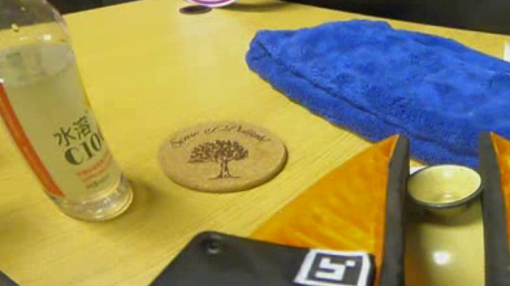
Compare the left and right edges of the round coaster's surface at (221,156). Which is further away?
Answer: left
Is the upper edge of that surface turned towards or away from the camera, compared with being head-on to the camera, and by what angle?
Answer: 53 degrees away
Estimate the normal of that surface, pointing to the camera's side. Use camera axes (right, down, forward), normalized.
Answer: x=-0.13, y=-0.81, z=-0.57
